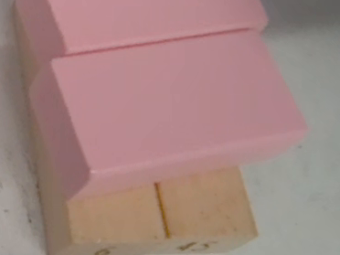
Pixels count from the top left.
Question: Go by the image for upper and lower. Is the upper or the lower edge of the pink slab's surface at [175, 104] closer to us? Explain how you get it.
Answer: Normal (right, down, forward): (0.51, -0.44, -0.74)
Result: The lower edge.

